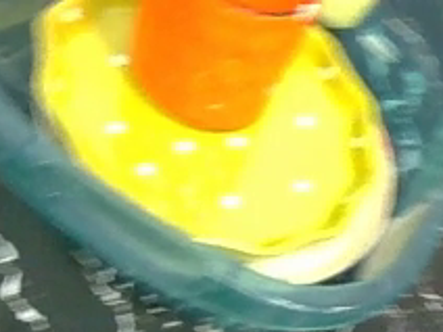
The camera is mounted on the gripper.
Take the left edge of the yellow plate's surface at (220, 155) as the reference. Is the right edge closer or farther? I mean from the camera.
Farther.
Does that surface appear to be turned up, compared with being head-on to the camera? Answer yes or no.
Yes.
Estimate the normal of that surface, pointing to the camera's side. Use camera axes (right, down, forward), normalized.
x=0.28, y=-0.61, z=-0.74
